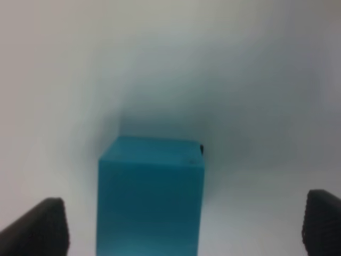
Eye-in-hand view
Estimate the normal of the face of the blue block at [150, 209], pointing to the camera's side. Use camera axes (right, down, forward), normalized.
x=0.02, y=0.14, z=-0.99

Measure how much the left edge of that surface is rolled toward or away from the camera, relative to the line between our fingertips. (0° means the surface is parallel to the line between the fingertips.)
1 deg away from the camera

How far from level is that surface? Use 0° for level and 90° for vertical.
2 deg

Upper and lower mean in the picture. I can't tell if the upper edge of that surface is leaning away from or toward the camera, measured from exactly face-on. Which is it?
Toward the camera

